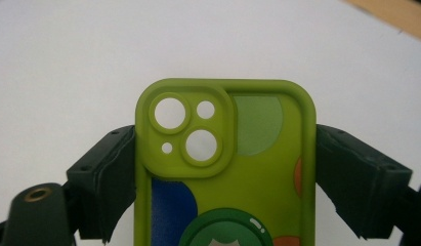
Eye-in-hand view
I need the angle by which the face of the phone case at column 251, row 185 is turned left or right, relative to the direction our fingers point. 0°
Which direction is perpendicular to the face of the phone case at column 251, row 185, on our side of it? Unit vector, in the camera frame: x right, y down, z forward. [0.04, -0.03, -1.00]
